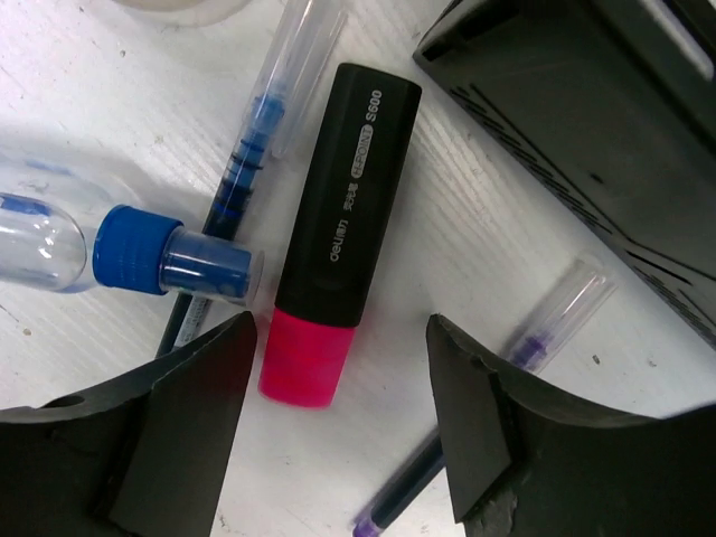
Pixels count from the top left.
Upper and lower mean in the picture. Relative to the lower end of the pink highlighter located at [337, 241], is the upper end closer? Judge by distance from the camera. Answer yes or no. yes
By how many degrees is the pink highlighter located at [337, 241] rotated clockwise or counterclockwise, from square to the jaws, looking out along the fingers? 19 degrees clockwise
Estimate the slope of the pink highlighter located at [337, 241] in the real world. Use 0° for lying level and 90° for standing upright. 4 degrees
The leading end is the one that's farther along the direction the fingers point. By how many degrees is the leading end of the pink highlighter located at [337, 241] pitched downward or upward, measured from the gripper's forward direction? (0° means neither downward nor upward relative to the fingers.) 55 degrees upward
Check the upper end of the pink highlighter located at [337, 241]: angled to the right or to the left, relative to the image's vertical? to the right
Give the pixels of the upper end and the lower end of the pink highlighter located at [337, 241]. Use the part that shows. [385, 72] and [291, 404]
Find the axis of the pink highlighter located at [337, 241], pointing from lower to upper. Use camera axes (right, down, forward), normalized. (0.28, -0.93, -0.26)
